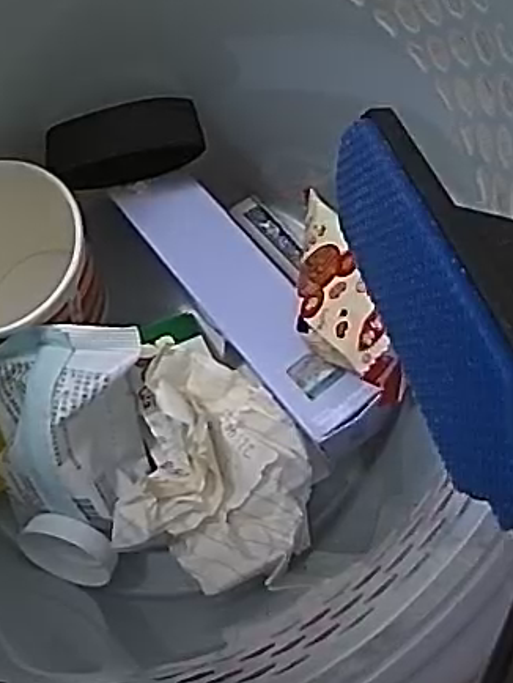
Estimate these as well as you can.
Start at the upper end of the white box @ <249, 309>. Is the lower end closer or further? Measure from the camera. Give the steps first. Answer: Ends: lower <359, 447>; upper <140, 168>
Axis, upper to lower (right, down, forward): x=0.57, y=0.75, z=-0.34
Result: Closer.
